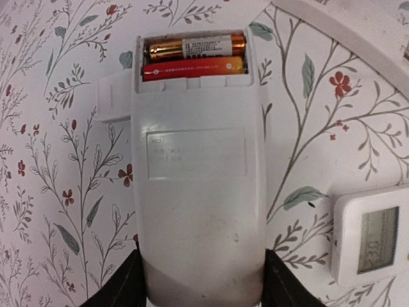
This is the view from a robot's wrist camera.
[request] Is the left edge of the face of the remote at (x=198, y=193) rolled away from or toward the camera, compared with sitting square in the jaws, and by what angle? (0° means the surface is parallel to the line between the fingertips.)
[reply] 4 degrees away.
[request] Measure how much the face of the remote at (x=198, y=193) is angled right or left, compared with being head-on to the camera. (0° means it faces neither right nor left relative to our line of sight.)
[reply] 6 degrees left.
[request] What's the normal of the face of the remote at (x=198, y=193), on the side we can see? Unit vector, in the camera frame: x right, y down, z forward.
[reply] x=-0.07, y=-0.02, z=-1.00
